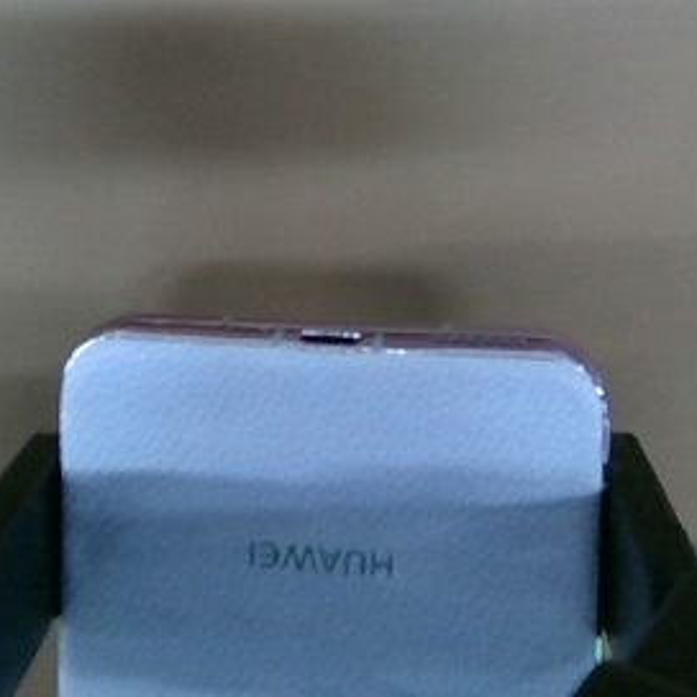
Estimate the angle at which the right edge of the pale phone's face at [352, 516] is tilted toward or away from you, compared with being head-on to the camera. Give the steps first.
Normal (right, down, forward): x=-0.11, y=0.26, z=-0.96
Result: 7 degrees toward
